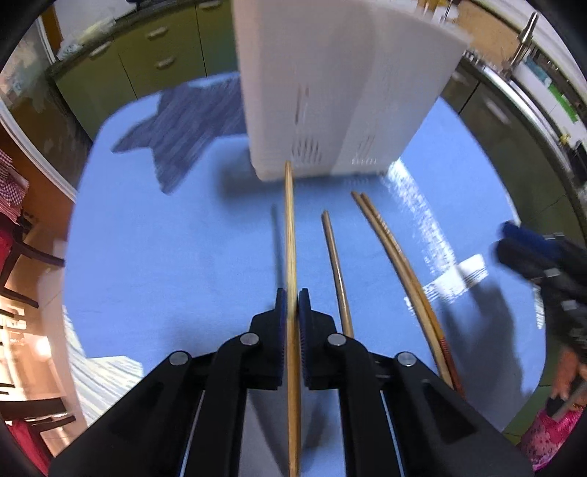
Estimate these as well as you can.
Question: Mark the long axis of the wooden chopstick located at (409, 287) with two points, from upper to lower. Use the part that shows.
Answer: (354, 190) and (450, 388)

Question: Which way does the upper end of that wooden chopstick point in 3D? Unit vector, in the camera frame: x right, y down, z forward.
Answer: [-0.41, -0.85, 0.32]

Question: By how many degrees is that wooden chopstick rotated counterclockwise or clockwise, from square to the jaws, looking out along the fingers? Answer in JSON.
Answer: {"direction": "counterclockwise", "degrees": 29}

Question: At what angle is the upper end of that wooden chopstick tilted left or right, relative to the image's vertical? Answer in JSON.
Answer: {"direction": "left", "degrees": 26}

